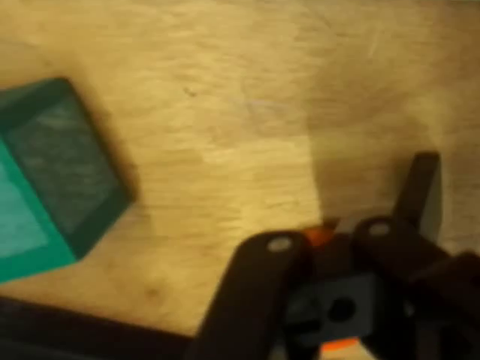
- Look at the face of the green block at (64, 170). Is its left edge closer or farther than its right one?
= closer
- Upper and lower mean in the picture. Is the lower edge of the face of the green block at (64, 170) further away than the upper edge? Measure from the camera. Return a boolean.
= false
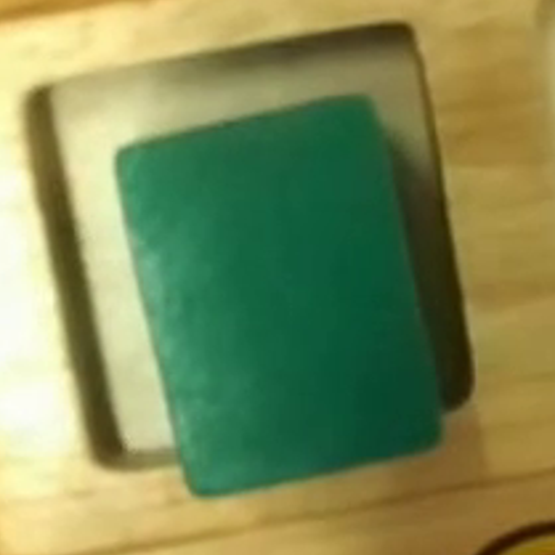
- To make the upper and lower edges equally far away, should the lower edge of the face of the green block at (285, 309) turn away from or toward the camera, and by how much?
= turn it 7 degrees toward the camera
